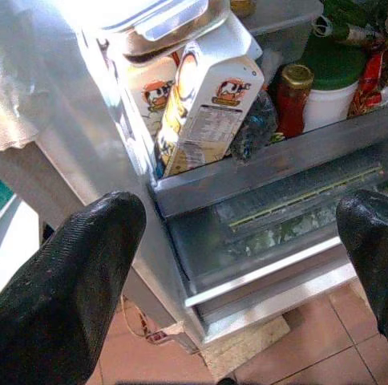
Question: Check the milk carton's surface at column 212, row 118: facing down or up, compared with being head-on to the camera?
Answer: down

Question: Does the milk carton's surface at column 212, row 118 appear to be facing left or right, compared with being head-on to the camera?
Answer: right

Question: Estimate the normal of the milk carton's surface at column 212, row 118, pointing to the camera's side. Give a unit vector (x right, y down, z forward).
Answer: (0.21, 0.80, -0.57)

